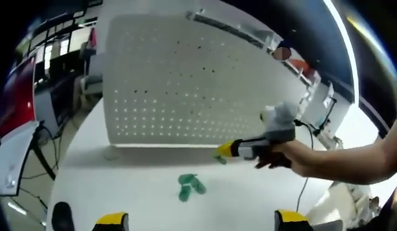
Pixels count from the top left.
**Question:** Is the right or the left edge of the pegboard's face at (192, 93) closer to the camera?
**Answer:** the left edge

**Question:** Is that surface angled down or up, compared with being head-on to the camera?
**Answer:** down

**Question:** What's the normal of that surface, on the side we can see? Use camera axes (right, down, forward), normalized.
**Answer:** x=0.28, y=0.49, z=-0.83

